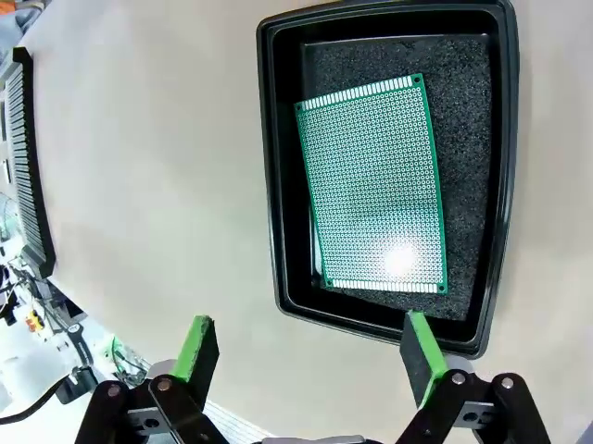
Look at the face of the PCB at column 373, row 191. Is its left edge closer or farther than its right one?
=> farther
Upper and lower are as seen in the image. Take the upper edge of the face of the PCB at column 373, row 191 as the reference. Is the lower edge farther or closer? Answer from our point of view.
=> farther
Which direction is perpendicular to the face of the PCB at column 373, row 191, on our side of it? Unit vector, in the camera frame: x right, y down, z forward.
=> (-0.52, 0.28, -0.81)
